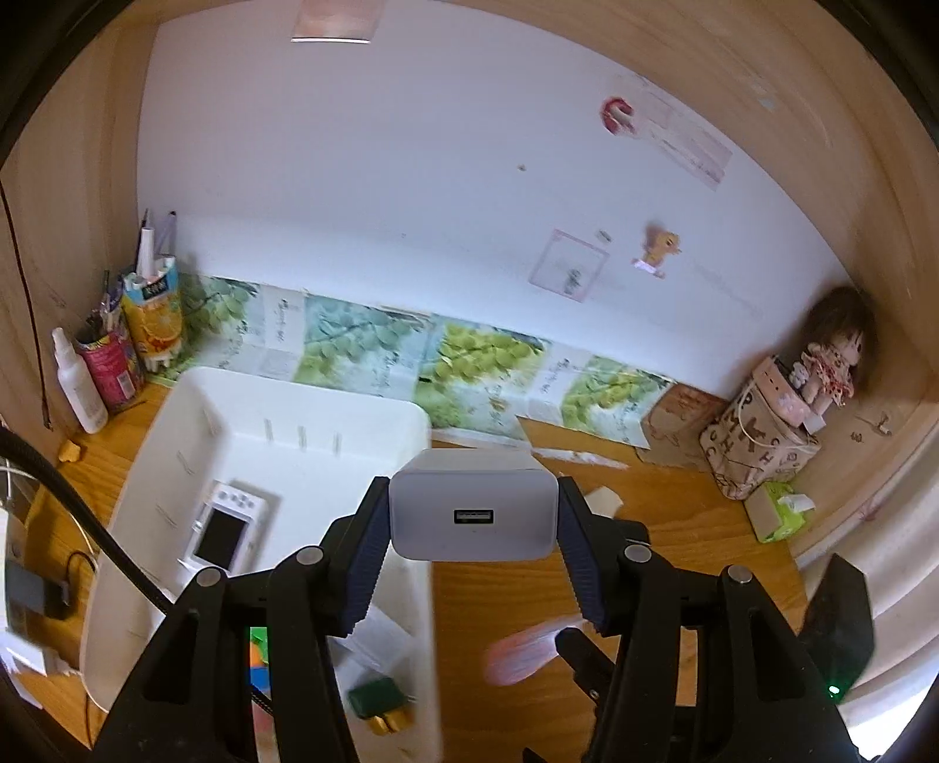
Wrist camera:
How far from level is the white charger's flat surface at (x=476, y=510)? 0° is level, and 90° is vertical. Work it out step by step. Normal (right, down, forward): [0.01, -0.06, -1.00]
Up: [0.30, -0.71, -0.64]
Result: 47 degrees.
